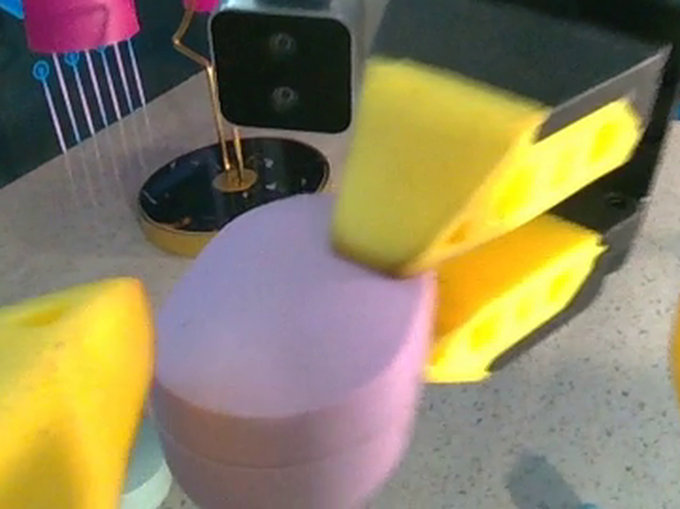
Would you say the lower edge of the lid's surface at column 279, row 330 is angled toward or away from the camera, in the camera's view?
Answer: Toward.
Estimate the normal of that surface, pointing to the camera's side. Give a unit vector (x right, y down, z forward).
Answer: [0.01, -0.79, -0.61]
